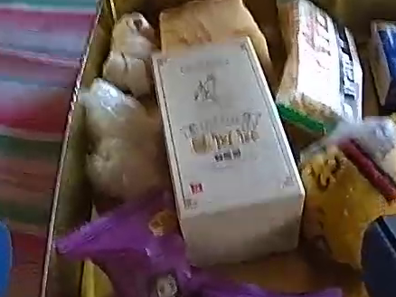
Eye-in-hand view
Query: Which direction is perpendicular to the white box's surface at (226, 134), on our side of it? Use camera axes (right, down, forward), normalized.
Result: [-0.11, -0.59, -0.80]
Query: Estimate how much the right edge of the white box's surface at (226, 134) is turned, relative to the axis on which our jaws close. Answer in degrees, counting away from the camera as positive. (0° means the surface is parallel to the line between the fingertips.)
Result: -8
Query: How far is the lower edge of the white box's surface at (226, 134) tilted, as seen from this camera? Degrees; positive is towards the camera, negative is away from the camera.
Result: 38
